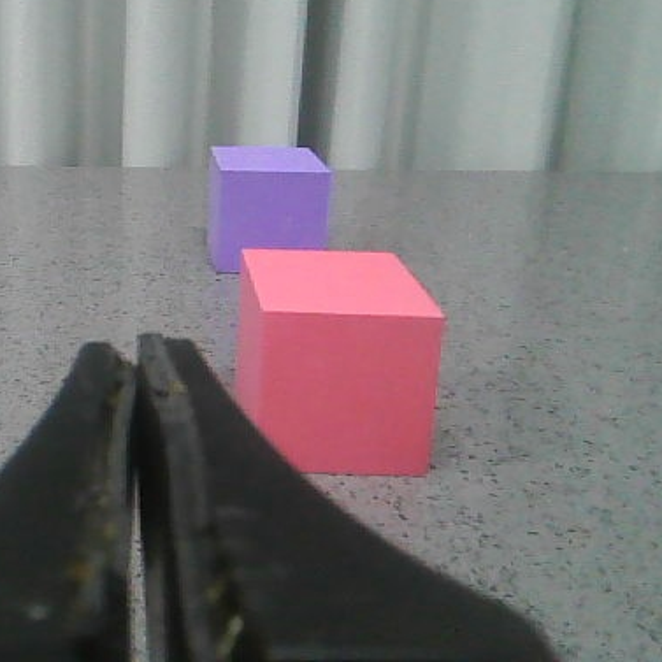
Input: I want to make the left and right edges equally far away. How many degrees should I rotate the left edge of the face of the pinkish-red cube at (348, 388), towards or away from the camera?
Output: turn it 12 degrees away from the camera
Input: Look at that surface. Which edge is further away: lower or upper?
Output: the lower edge
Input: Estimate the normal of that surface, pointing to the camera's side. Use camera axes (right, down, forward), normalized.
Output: [0.18, 0.44, -0.88]
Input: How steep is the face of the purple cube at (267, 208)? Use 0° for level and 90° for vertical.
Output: 89 degrees
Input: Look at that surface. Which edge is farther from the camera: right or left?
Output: the right edge
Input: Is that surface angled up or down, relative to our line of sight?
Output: down
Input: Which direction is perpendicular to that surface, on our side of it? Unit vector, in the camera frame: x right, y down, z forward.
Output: [0.24, 0.45, -0.86]
